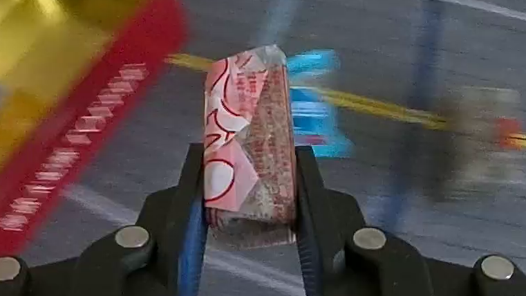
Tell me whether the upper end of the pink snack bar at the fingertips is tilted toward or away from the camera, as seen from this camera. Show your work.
Ends: upper [247, 45]; lower [249, 247]
Axis, lower to upper (right, down, forward): (-0.03, -0.92, 0.39)
Result: away
